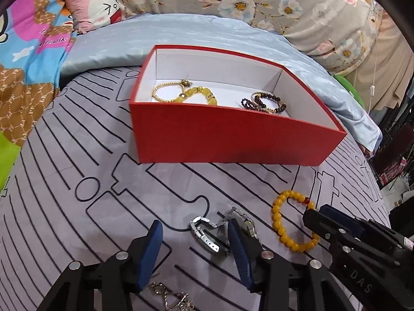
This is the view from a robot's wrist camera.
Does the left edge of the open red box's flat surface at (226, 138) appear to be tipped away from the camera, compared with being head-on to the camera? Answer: no
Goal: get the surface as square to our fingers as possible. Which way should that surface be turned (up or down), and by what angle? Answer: turn it 45 degrees up
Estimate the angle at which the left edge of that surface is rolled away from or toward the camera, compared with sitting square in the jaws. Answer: 4 degrees toward
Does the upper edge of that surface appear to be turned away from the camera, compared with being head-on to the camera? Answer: no
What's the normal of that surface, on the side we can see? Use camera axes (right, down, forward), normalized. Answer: (0.12, 0.79, -0.60)
